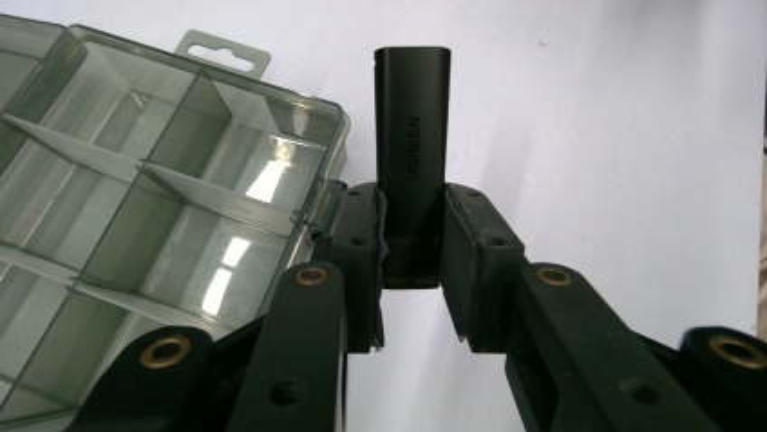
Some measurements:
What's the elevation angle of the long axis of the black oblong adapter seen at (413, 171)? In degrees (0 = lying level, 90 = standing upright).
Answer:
39°
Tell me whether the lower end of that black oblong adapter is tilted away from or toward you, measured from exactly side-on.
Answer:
Away
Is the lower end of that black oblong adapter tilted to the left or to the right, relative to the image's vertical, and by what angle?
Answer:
2° right
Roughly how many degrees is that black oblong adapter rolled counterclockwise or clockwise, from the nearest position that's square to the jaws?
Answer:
3° CCW
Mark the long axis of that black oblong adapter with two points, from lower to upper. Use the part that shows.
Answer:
(416, 288) and (409, 46)
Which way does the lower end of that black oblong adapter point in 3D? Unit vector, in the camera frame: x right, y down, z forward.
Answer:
x=0.05, y=0.94, z=0.35
